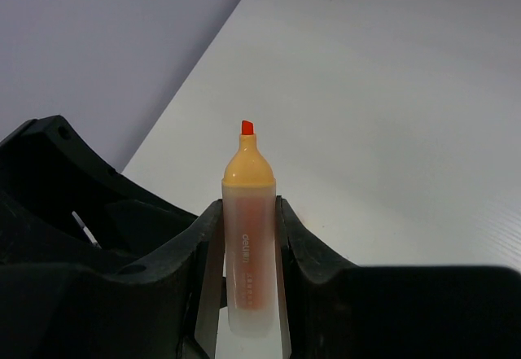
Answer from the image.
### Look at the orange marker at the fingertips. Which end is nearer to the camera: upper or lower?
Upper

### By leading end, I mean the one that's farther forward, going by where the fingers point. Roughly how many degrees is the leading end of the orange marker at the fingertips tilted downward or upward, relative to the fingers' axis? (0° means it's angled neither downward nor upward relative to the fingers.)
Up by 54 degrees

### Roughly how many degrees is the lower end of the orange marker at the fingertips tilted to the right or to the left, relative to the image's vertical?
Right by 1 degree

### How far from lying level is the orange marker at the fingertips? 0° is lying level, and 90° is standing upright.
31 degrees

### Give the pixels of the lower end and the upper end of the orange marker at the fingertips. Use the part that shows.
column 250, row 336 and column 248, row 120

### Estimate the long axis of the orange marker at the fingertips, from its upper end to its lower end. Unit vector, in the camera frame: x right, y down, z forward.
(0.00, 0.96, 0.28)

